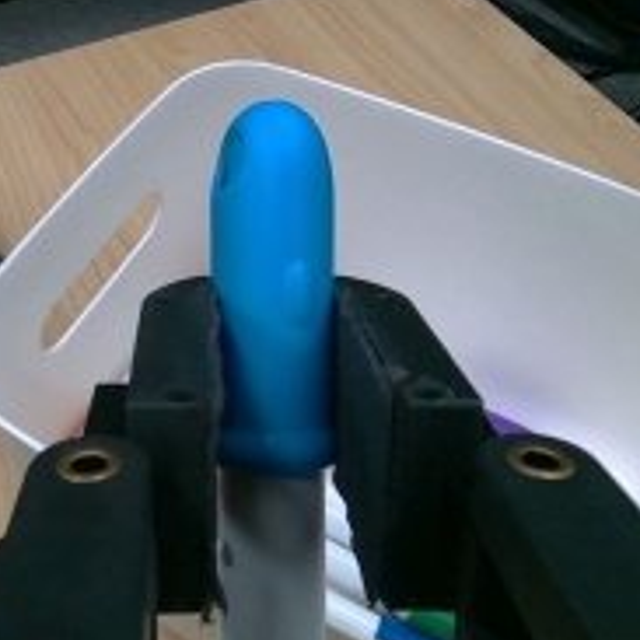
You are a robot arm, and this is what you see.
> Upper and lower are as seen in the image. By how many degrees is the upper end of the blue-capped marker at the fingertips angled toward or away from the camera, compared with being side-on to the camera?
Away by 5 degrees
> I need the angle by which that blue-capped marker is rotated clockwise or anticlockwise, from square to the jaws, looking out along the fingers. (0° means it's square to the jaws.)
Clockwise by 3 degrees
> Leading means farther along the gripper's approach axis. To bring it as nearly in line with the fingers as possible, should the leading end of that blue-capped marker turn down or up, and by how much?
Turn it down by 68 degrees
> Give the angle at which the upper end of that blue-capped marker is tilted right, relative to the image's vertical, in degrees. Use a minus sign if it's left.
3
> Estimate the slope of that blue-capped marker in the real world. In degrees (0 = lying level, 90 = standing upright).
32 degrees
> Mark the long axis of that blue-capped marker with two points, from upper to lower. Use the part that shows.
(287, 103) and (268, 474)
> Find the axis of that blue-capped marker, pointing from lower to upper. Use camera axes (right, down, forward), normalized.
[0.05, -1.00, 0.04]
